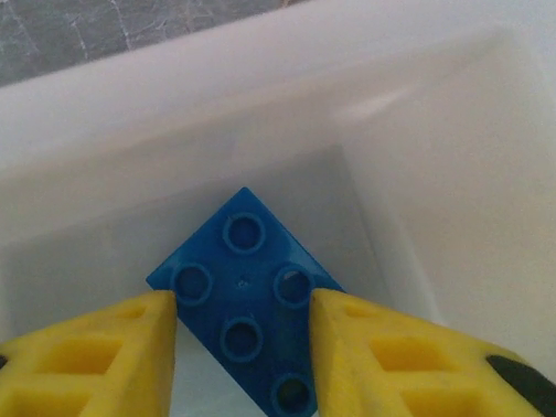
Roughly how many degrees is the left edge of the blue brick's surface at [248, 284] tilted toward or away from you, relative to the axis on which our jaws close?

3 degrees toward

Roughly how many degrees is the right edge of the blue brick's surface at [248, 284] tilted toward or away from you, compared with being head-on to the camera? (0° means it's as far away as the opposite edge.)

4 degrees away

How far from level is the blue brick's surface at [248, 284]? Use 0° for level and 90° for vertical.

6 degrees

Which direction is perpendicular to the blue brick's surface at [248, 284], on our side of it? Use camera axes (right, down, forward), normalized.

(0.13, -0.16, -0.98)

